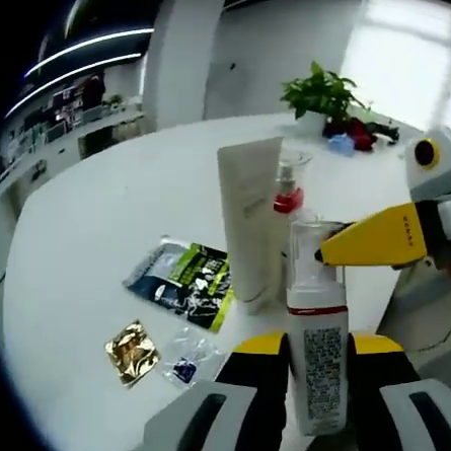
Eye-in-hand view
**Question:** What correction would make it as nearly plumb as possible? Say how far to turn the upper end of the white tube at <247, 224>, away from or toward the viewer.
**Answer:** turn it 2° toward the viewer

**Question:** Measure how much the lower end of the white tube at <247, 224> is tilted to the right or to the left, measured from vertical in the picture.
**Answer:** 3° to the right

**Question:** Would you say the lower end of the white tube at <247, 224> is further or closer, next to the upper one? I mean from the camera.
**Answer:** further

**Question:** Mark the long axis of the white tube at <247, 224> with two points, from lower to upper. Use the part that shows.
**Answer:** <256, 311> and <245, 138>

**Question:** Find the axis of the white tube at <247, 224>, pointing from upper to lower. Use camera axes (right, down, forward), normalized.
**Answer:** x=0.12, y=0.81, z=0.57

